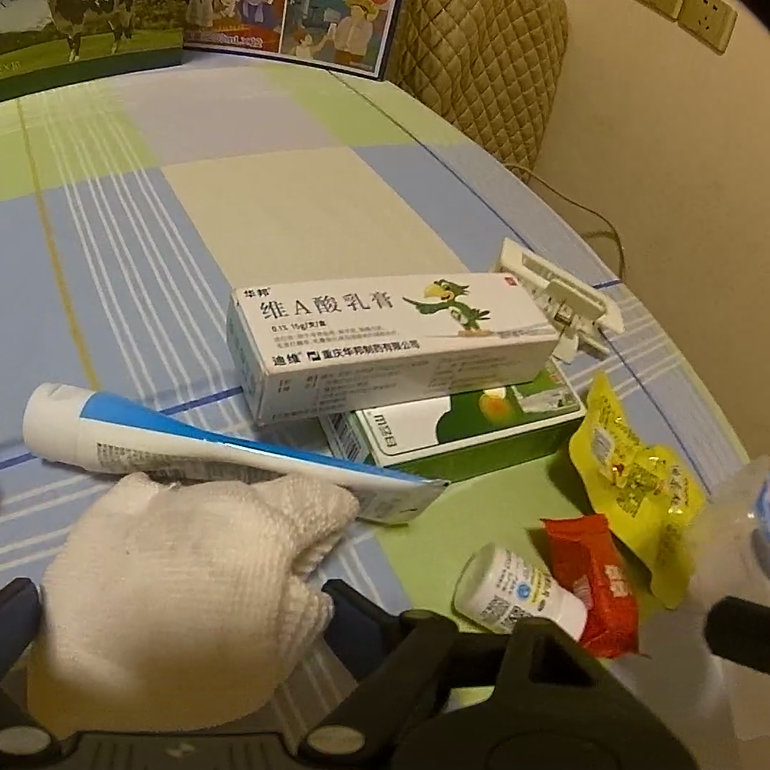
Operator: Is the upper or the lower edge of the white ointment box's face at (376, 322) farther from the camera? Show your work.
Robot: Normal (right, down, forward): (0.31, -0.62, -0.72)
Result: The upper edge.
